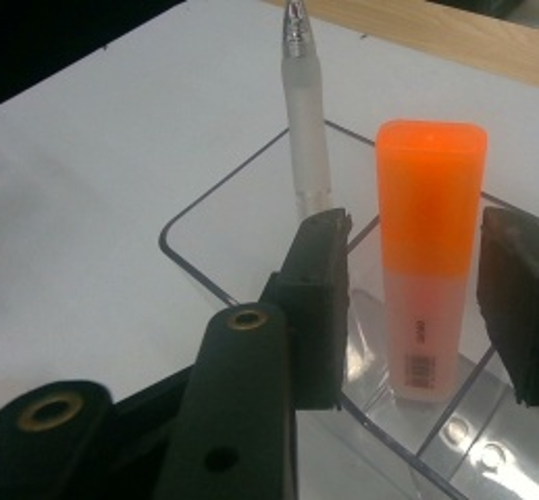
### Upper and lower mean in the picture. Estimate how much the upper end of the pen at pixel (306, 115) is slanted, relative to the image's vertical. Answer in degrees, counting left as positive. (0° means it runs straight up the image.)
5

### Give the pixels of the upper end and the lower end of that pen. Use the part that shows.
(295, 0) and (315, 216)

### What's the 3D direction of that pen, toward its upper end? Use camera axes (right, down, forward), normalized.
[-0.13, -0.91, -0.39]

